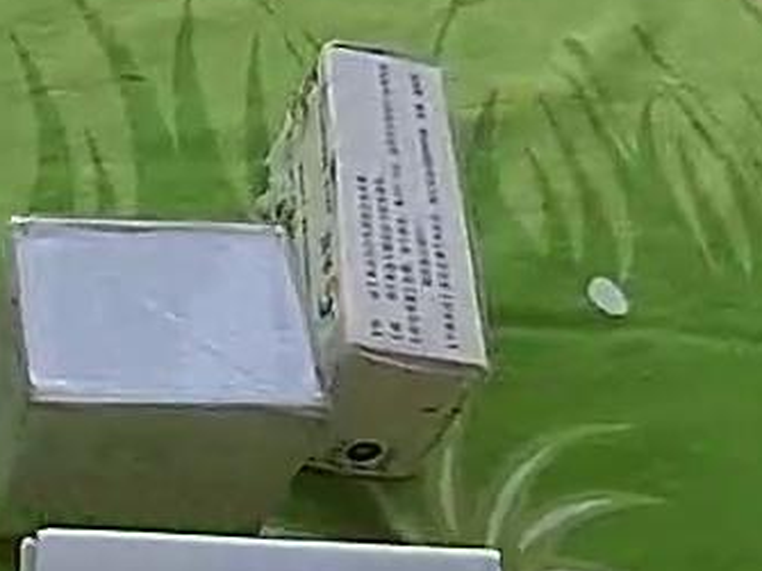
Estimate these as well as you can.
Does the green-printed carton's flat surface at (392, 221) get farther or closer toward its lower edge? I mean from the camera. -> closer
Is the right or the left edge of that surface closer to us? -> left
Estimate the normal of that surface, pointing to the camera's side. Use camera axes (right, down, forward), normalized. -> [0.31, -0.62, -0.72]
